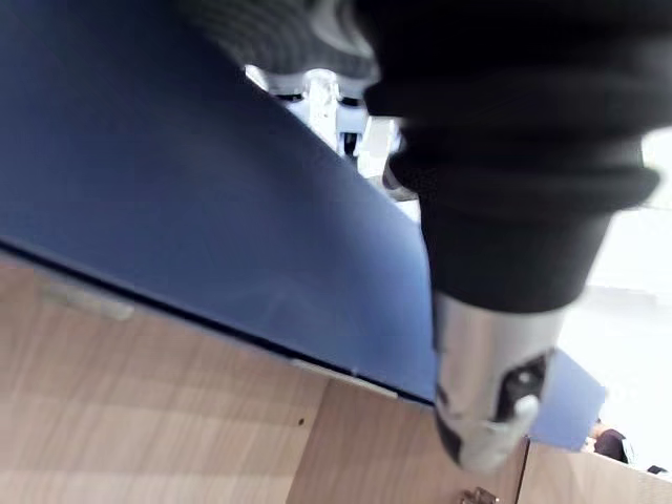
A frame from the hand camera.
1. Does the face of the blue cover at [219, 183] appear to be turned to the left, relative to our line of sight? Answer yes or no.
no
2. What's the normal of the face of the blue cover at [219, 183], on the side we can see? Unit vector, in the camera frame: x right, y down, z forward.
x=0.52, y=0.11, z=-0.85
